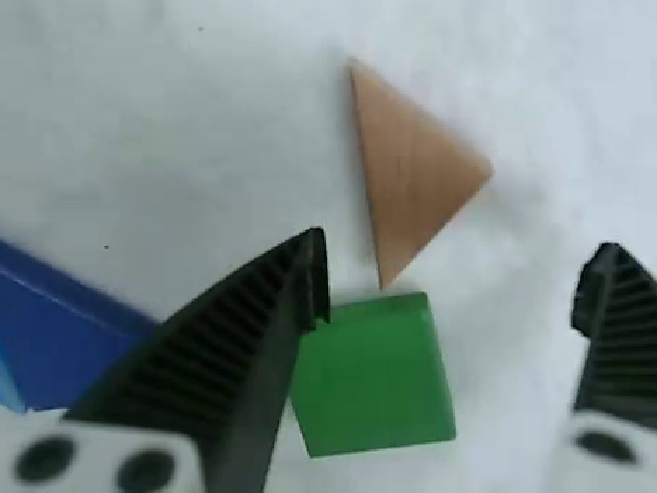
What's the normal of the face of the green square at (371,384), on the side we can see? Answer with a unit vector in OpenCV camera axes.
x=-0.09, y=0.50, z=-0.86
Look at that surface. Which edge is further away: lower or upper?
Lower.
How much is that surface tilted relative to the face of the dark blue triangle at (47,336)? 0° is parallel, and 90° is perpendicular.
1°.
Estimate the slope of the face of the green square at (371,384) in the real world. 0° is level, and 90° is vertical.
1°.
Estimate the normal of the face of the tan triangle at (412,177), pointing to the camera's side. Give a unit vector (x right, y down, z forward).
x=-0.10, y=0.50, z=-0.86
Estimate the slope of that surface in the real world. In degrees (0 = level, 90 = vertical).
1°.
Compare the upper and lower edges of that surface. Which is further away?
Lower.
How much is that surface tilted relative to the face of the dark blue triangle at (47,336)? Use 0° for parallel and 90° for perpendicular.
1°.
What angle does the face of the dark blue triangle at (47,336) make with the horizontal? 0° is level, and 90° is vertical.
2°.
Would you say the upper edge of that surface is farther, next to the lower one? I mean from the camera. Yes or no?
No.
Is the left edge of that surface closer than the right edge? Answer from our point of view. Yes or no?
No.
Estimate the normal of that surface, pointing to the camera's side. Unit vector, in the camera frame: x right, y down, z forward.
x=-0.10, y=0.49, z=-0.87
